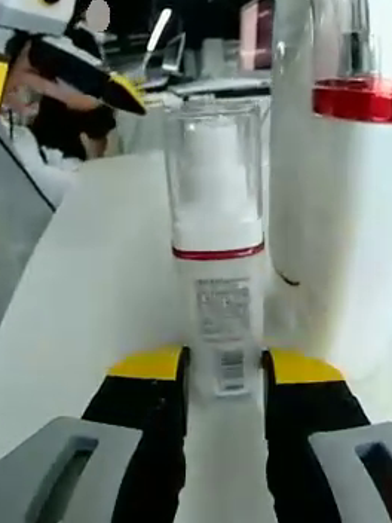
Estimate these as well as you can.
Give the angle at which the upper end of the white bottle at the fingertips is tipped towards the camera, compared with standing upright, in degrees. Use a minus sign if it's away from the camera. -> -6
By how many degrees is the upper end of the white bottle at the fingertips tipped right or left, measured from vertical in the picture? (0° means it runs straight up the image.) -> Left by 4 degrees
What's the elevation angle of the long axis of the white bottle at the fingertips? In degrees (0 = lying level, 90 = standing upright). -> 84 degrees
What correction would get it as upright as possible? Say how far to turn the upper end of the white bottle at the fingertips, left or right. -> 0 degrees
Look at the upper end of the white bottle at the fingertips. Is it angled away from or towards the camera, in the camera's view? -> Towards the camera
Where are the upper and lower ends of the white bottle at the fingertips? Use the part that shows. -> (209, 102) and (229, 395)
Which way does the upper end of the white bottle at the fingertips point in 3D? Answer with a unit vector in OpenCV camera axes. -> x=-0.09, y=-0.90, z=-0.44
